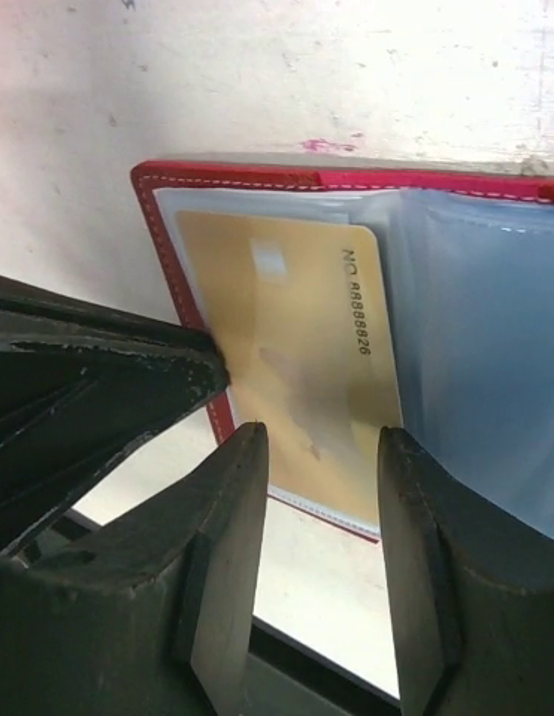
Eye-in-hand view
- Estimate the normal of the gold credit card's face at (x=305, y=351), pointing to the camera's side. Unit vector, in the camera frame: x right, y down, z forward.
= (-0.63, 0.49, -0.60)
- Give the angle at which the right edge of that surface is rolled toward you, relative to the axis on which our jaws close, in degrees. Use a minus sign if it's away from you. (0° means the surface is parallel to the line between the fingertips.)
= 35
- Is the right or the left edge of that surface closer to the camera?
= the right edge
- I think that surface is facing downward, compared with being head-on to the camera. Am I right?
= yes
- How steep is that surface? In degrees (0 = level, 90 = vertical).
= 1 deg
